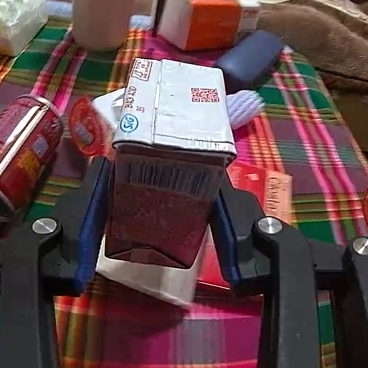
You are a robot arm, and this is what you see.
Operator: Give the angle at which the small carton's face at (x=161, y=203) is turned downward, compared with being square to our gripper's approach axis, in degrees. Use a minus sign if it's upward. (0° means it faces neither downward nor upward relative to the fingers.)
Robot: 13
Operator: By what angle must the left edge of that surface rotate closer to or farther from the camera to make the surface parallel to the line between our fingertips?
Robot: turn it 7° closer to the camera
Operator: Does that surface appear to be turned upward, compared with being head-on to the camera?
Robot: no
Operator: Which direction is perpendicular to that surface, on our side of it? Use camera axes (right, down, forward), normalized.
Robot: (-0.05, 0.72, -0.69)
